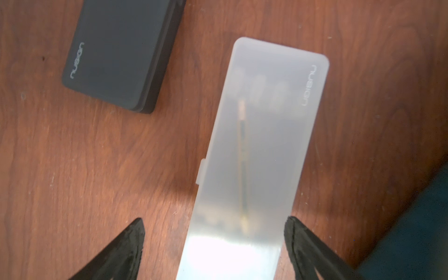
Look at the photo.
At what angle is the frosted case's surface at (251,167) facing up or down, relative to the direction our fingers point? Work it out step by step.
Normal (right, down, forward): (-0.02, -0.03, -1.00)
Fingers: (-0.03, -0.46, 0.89)
Result: up by 29°
